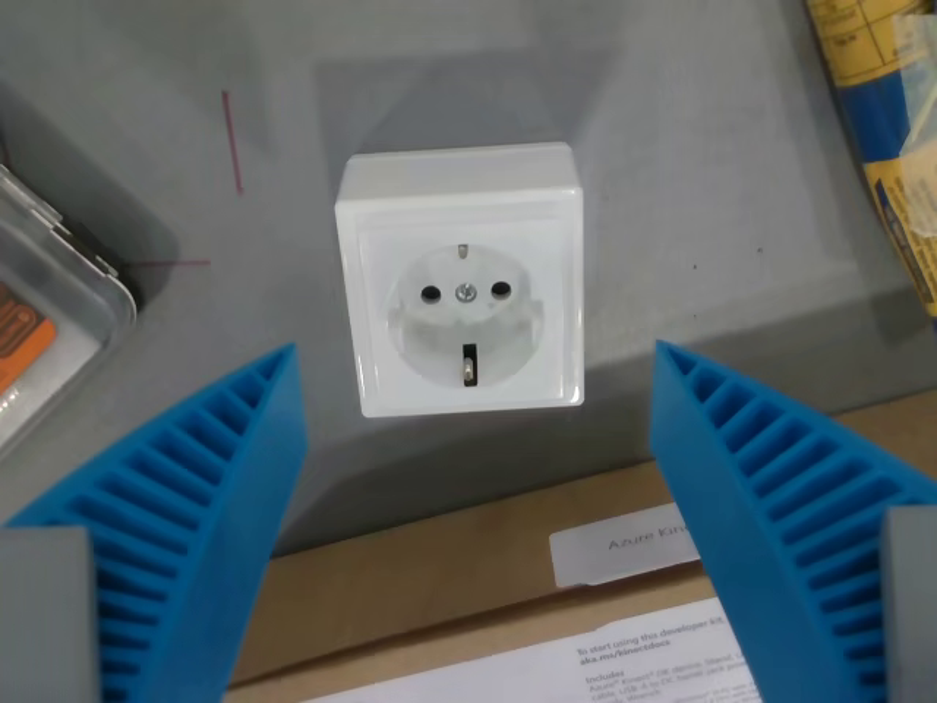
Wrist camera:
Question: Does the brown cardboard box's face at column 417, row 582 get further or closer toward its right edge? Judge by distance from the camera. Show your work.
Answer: Normal (right, down, forward): x=-0.31, y=-0.88, z=-0.36
Result: Closer

